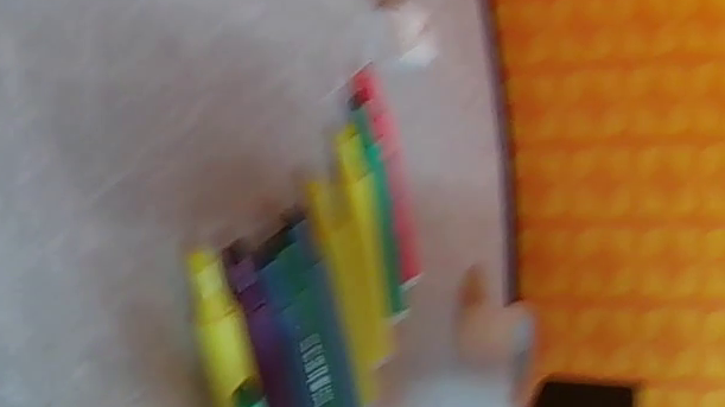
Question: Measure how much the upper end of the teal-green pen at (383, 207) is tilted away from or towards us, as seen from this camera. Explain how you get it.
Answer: Ends: upper (361, 100); lower (400, 315)
Axis, lower to upper (right, down, forward): [-0.18, -0.97, -0.13]
Result: 8 degrees towards.

